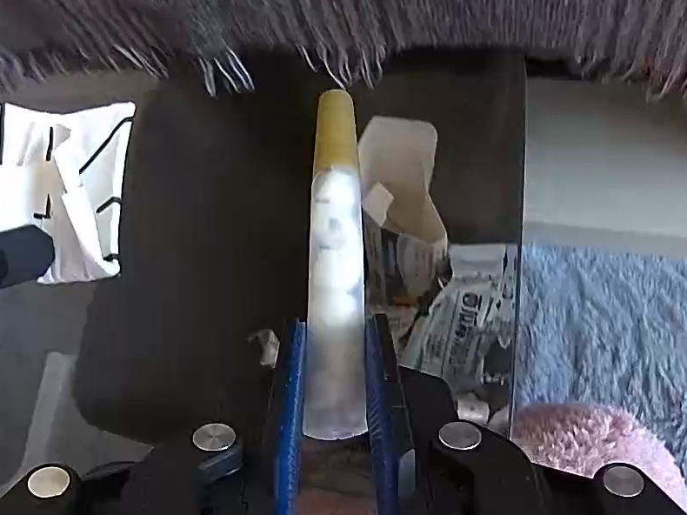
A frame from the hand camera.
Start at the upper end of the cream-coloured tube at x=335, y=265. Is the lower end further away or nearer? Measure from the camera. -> Nearer.
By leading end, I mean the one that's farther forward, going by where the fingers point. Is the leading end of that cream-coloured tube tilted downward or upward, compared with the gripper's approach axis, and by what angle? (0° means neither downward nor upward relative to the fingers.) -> 42 degrees up.
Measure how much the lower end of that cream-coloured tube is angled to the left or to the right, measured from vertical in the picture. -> 0 degrees.
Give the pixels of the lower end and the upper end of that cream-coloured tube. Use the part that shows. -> x=336, y=439 and x=334, y=90
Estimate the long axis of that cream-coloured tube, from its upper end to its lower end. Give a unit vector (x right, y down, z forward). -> [0.01, 0.89, -0.46]
